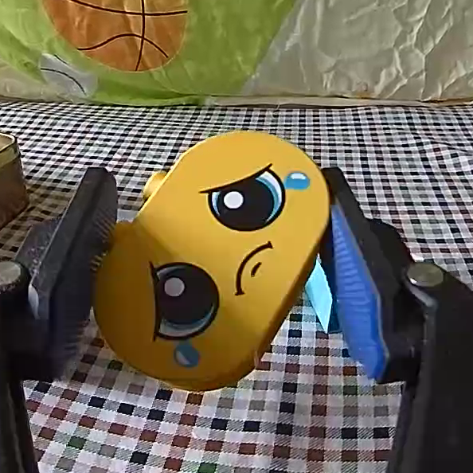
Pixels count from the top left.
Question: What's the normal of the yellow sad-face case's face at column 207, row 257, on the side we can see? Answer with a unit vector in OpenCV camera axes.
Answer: x=-0.03, y=-0.34, z=-0.94

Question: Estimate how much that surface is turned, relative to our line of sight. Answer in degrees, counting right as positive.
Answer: -5

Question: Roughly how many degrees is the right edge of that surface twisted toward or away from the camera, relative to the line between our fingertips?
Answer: 5 degrees toward

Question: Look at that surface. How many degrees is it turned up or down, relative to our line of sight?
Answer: 17 degrees up

